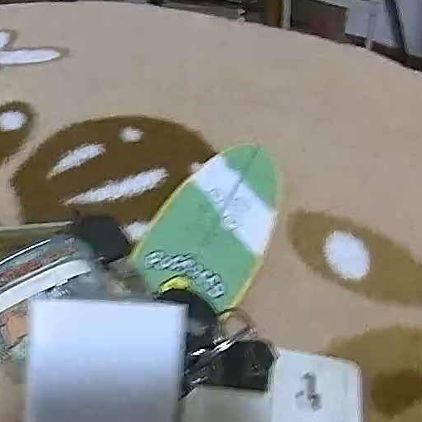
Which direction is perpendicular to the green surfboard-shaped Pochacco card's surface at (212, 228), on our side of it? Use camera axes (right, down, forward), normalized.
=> x=-0.02, y=-0.65, z=-0.76
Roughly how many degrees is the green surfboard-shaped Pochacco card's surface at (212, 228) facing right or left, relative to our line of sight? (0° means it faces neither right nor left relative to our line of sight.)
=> left by 1 degree
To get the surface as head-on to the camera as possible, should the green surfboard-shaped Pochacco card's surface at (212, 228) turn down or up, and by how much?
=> turn it down by 39 degrees
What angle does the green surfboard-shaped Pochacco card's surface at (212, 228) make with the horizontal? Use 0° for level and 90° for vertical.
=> 10 degrees
